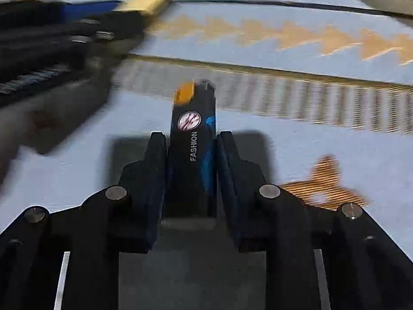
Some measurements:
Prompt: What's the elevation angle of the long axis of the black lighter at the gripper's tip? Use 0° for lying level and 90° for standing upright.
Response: 10 deg

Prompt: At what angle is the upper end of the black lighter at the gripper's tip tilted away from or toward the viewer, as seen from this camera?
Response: 30 deg away from the viewer

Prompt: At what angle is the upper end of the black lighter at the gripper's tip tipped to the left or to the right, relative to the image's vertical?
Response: 5 deg to the right

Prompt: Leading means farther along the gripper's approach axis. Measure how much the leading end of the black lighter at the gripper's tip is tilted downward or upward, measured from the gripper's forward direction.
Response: 29 deg upward

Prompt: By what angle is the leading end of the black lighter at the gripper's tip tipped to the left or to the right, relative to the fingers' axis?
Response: 6 deg to the right

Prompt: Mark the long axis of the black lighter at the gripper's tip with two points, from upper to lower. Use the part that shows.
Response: (x=198, y=80) and (x=185, y=229)

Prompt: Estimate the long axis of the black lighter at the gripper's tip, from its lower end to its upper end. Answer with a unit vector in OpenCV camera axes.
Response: [0.04, -0.88, 0.47]

